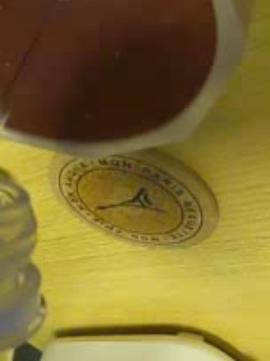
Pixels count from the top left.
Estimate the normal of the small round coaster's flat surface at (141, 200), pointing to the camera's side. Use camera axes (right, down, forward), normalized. [-0.35, 0.72, -0.59]
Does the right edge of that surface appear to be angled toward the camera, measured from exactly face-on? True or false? true
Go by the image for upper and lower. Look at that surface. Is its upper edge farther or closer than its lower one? closer
